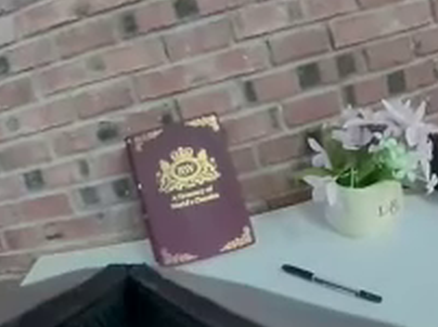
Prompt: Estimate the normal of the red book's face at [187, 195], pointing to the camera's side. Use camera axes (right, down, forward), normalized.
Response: [0.11, -0.12, -0.99]

